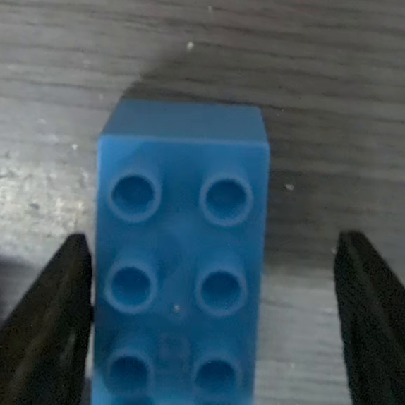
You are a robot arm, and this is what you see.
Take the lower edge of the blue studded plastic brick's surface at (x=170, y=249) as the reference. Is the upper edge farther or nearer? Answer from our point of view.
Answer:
Nearer
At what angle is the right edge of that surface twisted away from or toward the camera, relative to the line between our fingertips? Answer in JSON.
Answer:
{"direction": "away", "degrees": 2}
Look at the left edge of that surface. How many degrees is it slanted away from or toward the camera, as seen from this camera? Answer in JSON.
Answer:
{"direction": "away", "degrees": 4}
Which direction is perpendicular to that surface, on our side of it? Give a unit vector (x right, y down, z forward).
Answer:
(-0.01, 0.41, -0.91)
